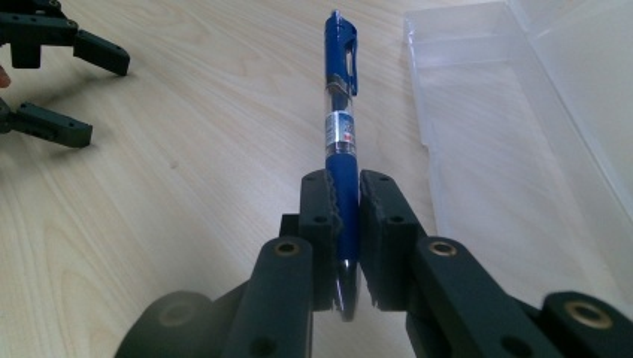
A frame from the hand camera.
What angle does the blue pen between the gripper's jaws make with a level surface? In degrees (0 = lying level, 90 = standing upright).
8°.
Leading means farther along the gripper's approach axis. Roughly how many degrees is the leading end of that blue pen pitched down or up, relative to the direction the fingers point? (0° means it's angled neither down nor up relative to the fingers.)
Up by 44°.
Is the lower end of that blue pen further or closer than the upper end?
Closer.
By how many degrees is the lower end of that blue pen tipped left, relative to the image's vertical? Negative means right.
-3
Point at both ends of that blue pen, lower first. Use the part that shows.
(351, 319) and (335, 11)
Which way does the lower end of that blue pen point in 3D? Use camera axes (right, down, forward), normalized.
[0.00, 0.88, -0.48]
